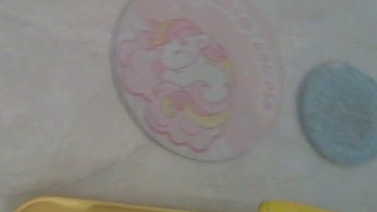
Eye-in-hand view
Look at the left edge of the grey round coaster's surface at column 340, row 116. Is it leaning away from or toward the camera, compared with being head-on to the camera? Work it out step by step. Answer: Normal (right, down, forward): [0.51, -0.13, -0.85]
Result: Toward.
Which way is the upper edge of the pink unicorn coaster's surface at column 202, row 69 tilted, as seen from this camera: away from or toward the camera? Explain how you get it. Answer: Normal (right, down, forward): [0.52, -0.12, -0.84]
Result: Away.
